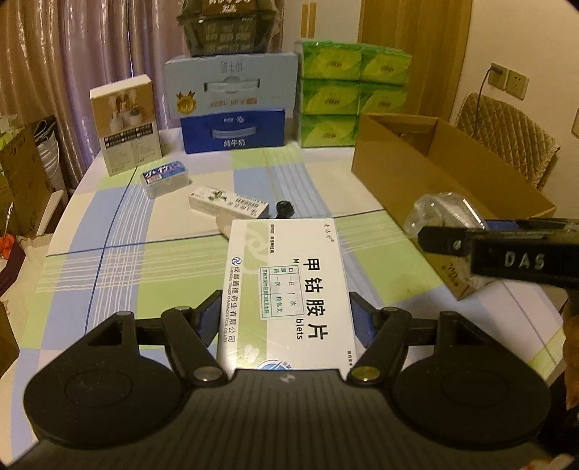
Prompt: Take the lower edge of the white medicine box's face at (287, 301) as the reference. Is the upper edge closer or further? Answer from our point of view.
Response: further

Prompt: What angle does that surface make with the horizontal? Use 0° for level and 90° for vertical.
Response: 7°

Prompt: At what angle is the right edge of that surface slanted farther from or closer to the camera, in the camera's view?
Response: farther by 1°

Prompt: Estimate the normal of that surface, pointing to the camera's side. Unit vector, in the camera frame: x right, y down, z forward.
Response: (0.02, -0.64, -0.76)

